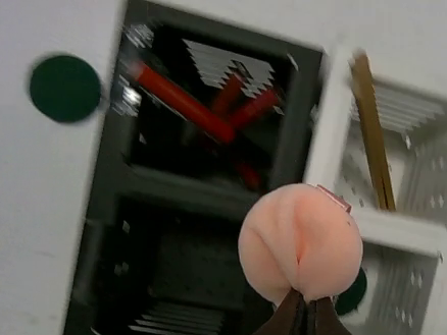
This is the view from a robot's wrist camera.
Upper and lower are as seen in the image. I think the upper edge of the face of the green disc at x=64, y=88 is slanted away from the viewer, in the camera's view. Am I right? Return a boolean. true
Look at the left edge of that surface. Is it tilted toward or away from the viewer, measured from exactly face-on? away
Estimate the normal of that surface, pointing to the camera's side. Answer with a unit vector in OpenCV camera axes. x=-0.11, y=-0.13, z=-0.99
